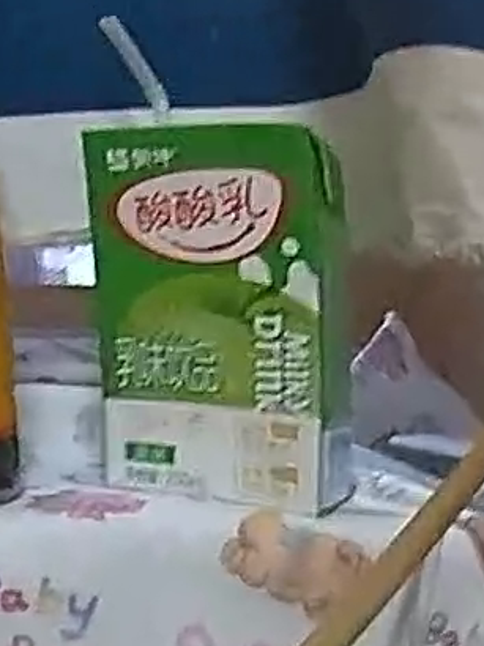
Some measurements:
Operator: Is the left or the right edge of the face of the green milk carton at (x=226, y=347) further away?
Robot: the left edge
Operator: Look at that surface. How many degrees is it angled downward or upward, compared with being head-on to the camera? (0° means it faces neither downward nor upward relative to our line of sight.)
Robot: 2° upward
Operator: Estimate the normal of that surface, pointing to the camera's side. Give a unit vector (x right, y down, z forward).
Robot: [-0.30, -0.05, -0.95]
